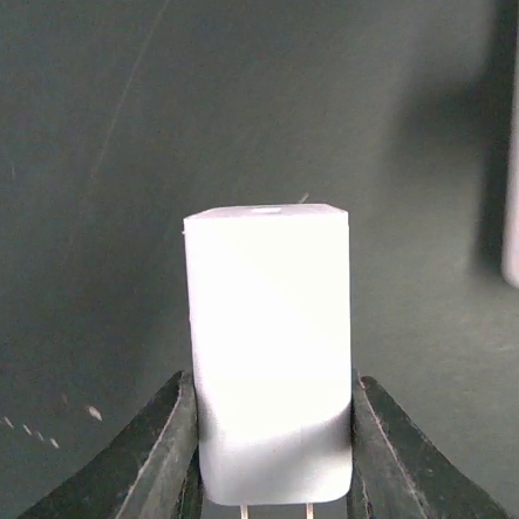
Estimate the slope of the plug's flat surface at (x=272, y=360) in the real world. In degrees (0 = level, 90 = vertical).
9 degrees.
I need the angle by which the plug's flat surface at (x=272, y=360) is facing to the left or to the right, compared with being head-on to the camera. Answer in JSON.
{"direction": "left", "degrees": 2}
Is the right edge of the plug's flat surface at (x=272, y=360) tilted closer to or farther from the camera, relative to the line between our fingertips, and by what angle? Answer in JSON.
{"direction": "closer", "degrees": 1}
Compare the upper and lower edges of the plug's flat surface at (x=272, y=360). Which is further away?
Lower.
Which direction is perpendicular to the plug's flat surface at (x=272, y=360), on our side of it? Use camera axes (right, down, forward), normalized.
x=-0.06, y=0.10, z=-0.99
